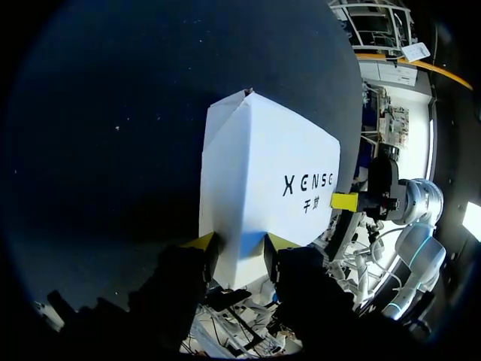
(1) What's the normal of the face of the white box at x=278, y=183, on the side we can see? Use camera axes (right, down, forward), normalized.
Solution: x=0.64, y=0.20, z=-0.74
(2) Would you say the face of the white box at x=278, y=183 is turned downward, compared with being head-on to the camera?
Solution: Yes.
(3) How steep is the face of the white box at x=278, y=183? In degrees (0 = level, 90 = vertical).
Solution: 4 degrees.
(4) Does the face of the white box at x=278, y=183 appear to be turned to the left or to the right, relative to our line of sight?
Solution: Right.
